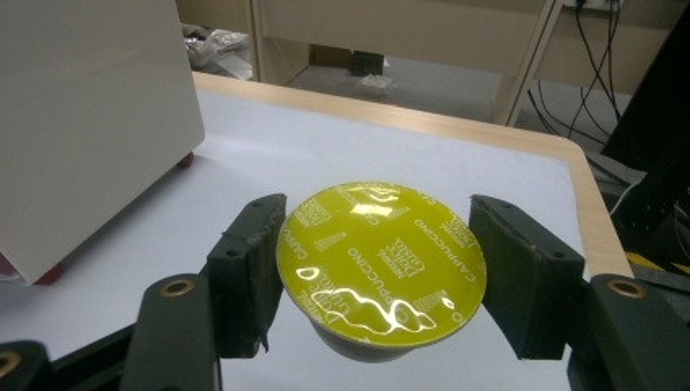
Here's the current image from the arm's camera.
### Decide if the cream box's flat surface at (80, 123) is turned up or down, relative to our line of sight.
down

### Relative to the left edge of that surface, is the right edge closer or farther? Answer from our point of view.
farther

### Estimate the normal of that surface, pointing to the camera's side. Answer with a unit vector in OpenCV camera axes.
[0.95, 0.24, -0.20]

